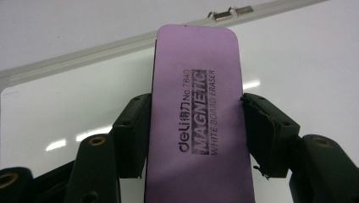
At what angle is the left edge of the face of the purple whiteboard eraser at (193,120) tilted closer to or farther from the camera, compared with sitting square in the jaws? 3° closer to the camera
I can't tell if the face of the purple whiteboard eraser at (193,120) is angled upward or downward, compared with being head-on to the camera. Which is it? upward
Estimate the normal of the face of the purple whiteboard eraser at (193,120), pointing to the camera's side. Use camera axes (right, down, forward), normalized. (0.06, -0.35, -0.94)
